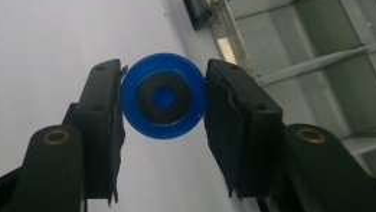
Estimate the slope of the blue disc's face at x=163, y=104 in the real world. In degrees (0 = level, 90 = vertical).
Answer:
19 degrees
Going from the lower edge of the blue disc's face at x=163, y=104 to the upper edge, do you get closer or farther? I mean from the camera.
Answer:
closer
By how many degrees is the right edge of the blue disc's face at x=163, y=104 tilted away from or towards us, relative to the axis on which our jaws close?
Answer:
towards by 2 degrees
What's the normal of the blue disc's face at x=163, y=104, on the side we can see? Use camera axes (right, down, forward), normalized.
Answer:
(0.13, 0.20, -0.97)
